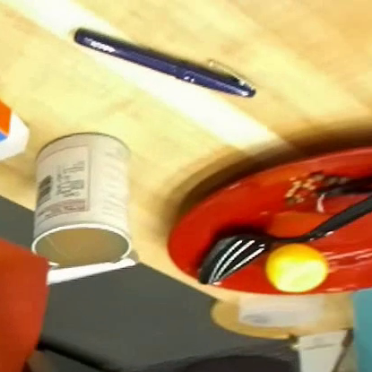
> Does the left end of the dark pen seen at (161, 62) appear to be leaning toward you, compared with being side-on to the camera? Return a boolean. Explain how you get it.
Ends: left (74, 34); right (255, 92)
Axis, right to left (right, down, forward): (-0.77, -0.28, -0.57)
Result: True
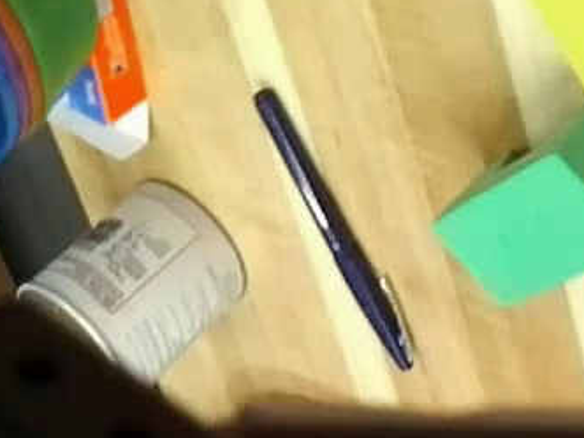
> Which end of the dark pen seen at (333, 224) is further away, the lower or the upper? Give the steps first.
Ends: upper (260, 90); lower (410, 368)
Axis, lower to upper (right, down, forward): (-0.43, -0.81, -0.40)
Result: The lower end.
